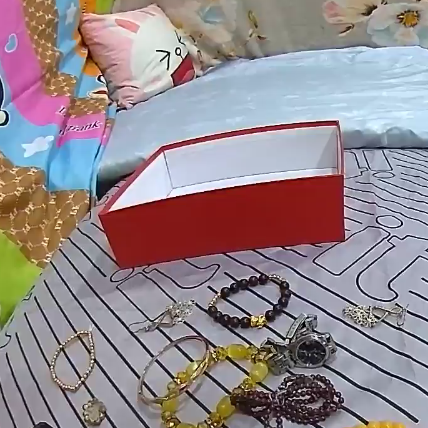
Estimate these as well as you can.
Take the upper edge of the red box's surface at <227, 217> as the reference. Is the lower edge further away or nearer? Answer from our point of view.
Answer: Further away
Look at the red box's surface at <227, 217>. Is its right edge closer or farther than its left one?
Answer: Closer
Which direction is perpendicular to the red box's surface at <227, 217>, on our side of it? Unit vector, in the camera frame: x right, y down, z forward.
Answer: (-0.20, 0.50, -0.84)
